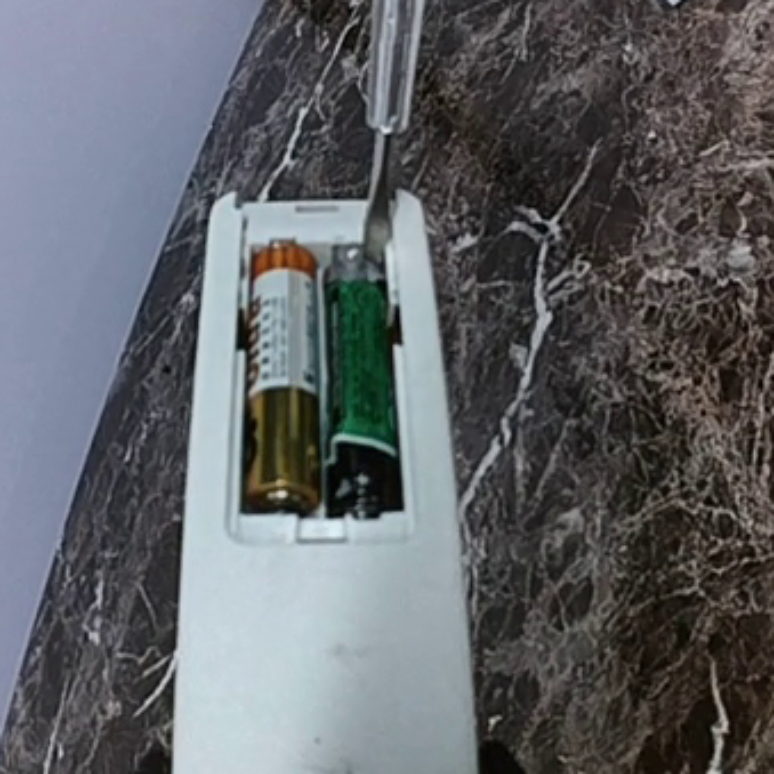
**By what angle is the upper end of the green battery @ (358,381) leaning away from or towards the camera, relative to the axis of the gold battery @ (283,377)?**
0 deg

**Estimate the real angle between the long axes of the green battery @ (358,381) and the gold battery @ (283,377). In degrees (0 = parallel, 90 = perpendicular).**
2 deg

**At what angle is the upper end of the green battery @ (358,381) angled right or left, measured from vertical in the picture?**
Left by 2 deg

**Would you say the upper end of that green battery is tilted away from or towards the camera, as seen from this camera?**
Away

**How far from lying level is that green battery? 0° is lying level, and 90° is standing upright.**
1 deg

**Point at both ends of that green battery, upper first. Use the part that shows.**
(354,245) and (362,517)

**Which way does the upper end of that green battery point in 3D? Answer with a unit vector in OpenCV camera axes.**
[-0.05, -0.85, 0.53]

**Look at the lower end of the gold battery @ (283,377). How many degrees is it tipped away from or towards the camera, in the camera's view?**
Towards by 34 deg

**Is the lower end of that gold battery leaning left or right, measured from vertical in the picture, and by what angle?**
0 deg

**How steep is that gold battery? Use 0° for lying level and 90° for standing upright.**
3 deg

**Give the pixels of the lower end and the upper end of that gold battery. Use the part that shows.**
(284,512) and (283,243)

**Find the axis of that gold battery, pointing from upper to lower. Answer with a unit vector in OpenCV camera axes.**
[0.07, 0.85, -0.52]

